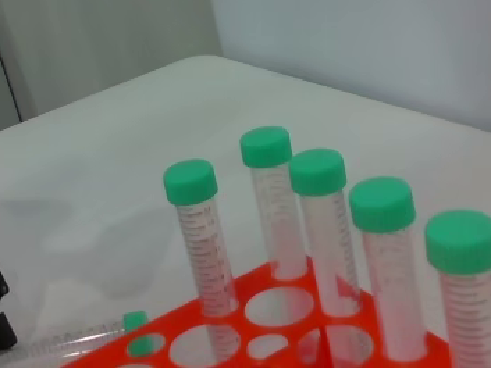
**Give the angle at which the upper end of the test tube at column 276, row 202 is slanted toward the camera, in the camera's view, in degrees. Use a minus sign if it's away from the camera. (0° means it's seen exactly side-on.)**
26

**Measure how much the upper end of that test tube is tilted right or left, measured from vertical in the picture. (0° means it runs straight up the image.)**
left by 11°

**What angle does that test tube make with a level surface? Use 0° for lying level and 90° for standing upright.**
89°

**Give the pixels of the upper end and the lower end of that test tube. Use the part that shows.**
column 261, row 127 and column 291, row 280

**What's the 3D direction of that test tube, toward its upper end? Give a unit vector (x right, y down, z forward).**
x=-0.18, y=-0.89, z=-0.41

